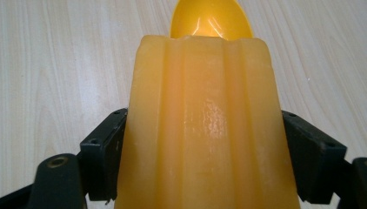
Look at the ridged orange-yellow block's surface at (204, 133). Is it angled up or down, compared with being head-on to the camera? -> up
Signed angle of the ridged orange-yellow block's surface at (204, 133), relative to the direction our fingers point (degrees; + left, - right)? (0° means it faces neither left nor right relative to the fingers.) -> 1
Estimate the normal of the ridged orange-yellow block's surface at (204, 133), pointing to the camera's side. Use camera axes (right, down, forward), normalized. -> x=0.00, y=-0.30, z=-0.95
